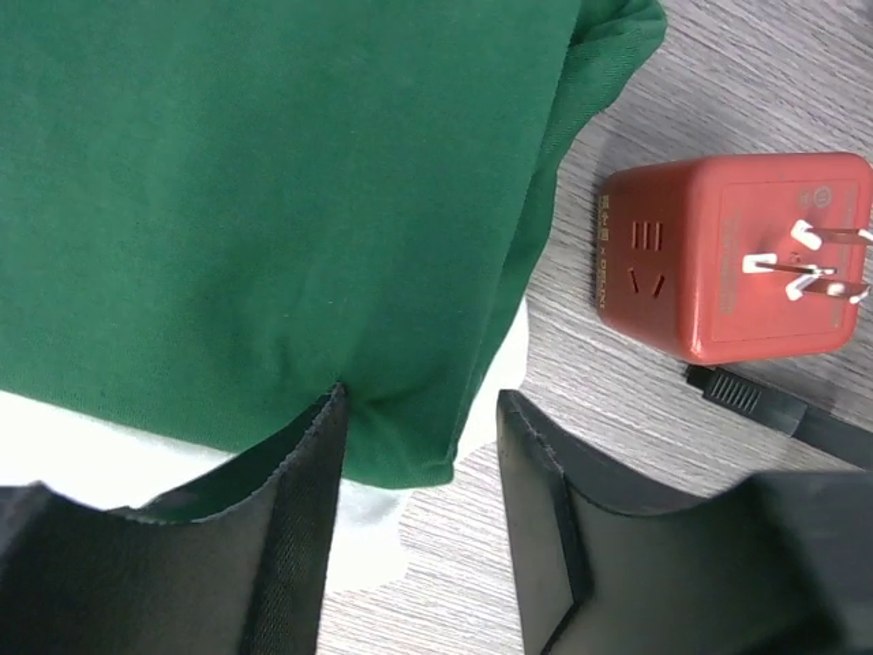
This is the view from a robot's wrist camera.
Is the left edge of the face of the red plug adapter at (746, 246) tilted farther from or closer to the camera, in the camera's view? closer
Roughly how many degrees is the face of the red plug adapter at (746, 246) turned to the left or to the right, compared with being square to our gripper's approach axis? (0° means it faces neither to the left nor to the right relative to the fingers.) right by 8 degrees
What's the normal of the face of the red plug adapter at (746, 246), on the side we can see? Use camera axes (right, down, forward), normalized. x=0.12, y=0.21, z=-0.97
